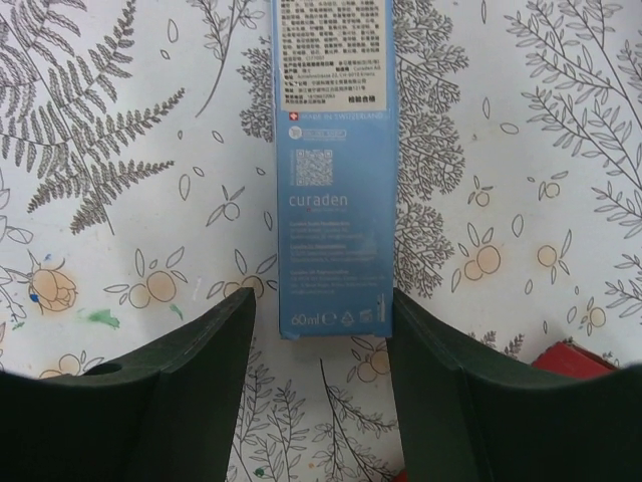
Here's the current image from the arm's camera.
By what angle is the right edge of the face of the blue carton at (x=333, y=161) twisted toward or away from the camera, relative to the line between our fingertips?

Toward the camera by 2°.

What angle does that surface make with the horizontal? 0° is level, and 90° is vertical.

5°.

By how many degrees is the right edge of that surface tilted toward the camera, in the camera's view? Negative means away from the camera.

1

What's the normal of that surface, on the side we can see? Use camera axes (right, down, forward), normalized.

x=-0.05, y=0.00, z=-1.00

